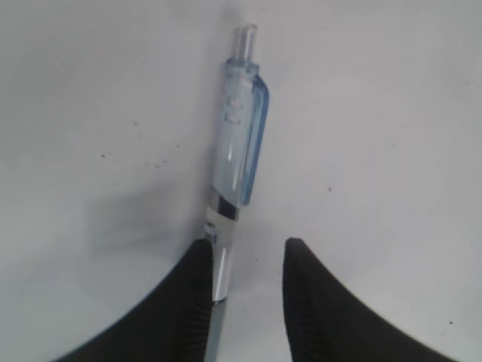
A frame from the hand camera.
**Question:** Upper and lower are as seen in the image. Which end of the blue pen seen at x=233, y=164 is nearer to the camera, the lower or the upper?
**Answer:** the upper end

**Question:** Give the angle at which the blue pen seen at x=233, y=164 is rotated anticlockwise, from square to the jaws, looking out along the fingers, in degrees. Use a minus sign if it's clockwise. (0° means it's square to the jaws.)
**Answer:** -8

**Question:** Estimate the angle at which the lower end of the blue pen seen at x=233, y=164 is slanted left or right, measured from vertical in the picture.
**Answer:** left by 8°

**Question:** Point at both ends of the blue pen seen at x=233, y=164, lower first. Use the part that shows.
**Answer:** x=213, y=304 and x=252, y=25

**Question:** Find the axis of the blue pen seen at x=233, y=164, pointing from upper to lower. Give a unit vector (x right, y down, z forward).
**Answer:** (-0.14, 0.96, 0.25)

